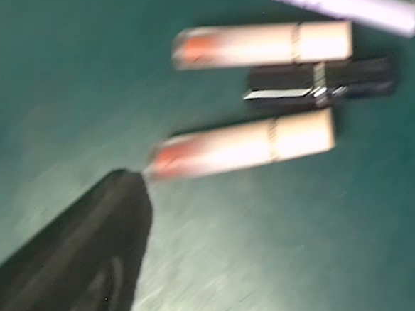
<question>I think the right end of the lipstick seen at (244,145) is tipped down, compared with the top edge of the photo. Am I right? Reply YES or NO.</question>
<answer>NO</answer>
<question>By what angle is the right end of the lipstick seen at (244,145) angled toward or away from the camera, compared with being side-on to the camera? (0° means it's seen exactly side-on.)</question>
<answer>toward by 17 deg</answer>
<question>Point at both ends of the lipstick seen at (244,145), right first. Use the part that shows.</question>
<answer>(334,128) and (145,165)</answer>
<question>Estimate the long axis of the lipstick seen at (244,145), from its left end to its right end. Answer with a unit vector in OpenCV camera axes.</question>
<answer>(0.93, -0.11, -0.34)</answer>
